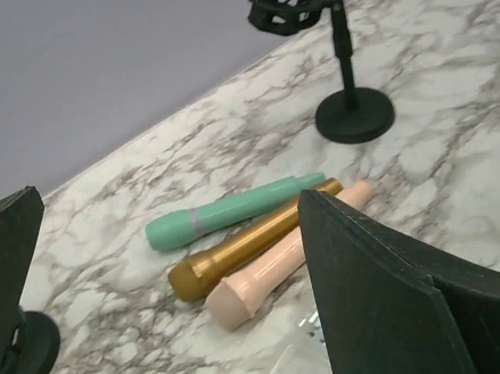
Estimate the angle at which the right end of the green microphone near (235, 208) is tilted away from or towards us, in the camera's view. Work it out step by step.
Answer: Ends: right (324, 175); left (148, 240)
Axis, left to right (right, down, forward): x=0.93, y=-0.35, z=0.05
Result: 0 deg
